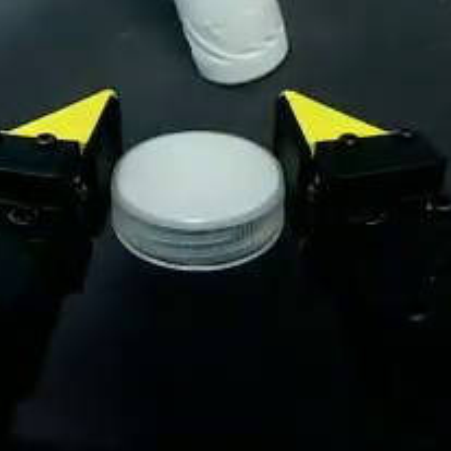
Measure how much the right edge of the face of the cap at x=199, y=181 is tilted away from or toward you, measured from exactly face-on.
Toward by 3 deg
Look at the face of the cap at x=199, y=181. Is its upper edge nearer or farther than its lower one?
Farther
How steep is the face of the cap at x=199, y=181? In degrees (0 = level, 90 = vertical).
14 deg
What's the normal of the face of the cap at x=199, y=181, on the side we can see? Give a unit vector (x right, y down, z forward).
(0.00, -0.66, -0.75)
